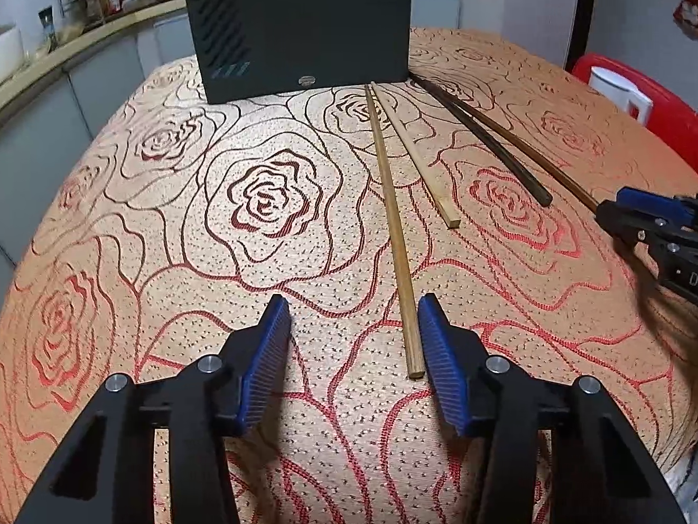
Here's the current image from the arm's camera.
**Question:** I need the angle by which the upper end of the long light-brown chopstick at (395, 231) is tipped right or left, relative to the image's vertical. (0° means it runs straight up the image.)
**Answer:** Left by 10°

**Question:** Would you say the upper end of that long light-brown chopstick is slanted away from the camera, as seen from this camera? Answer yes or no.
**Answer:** Yes

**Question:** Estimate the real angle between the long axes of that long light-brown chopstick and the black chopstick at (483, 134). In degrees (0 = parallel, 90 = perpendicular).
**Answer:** 11°

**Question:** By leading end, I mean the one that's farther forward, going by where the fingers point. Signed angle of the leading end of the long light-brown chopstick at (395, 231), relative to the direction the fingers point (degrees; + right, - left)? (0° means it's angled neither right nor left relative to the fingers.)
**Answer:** -2

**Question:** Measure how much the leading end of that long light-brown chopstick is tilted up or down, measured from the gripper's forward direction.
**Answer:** Up by 29°

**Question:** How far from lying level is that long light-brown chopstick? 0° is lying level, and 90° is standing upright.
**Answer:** 0°

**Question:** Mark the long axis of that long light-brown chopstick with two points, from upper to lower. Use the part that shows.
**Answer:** (367, 85) and (417, 378)

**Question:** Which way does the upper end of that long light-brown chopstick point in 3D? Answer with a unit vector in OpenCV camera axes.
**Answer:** (-0.03, -0.78, 0.62)

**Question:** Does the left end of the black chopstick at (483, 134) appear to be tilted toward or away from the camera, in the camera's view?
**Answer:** Away

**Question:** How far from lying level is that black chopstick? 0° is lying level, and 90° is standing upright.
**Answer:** 0°

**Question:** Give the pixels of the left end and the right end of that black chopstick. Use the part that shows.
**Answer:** (411, 70) and (549, 205)

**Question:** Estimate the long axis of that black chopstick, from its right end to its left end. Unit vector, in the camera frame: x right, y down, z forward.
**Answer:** (-0.22, -0.76, 0.61)

